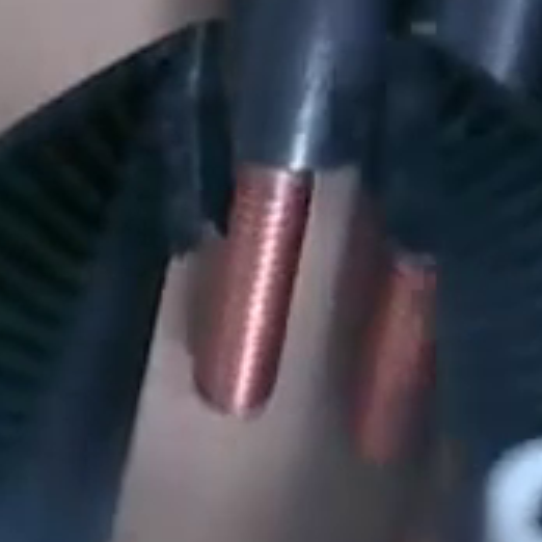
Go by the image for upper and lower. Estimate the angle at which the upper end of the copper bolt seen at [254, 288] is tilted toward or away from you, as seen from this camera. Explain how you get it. Ends: upper [281, 169]; lower [226, 413]
Axis, lower to upper (right, down, forward): (0.20, -0.86, -0.48)
Result: 30° toward.
